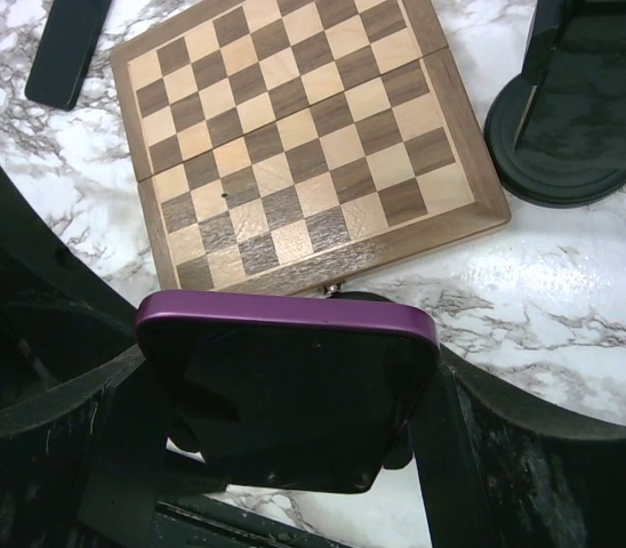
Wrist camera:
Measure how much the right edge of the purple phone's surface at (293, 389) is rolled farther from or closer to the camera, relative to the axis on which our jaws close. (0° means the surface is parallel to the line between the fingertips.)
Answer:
Closer by 4 deg.
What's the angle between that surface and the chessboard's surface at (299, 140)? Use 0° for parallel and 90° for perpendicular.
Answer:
54 deg.
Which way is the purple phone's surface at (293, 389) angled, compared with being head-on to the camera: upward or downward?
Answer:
Down.
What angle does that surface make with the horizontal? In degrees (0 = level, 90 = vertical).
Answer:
54 deg.
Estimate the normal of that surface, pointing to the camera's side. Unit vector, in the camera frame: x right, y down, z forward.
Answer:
(-0.06, 0.74, -0.67)
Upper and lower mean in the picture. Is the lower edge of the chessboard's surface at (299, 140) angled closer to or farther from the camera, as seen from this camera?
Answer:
Closer.
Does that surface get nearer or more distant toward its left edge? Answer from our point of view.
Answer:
More distant.
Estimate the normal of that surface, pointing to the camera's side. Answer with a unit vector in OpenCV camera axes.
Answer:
(-0.28, -0.09, -0.95)
